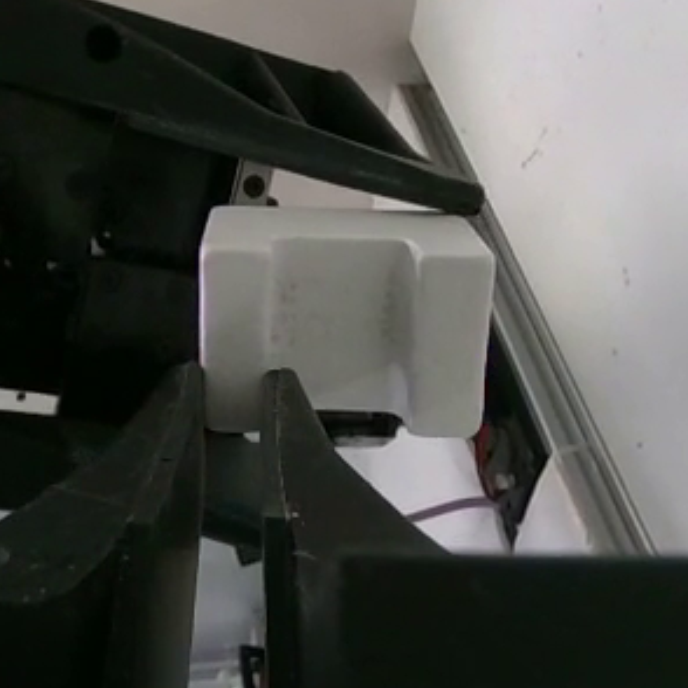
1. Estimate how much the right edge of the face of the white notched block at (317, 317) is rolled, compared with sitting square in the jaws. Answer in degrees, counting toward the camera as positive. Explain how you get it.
Normal (right, down, forward): [0.20, 0.27, -0.94]
Line between the fingertips: [1.00, 0.00, 0.07]
Result: -7
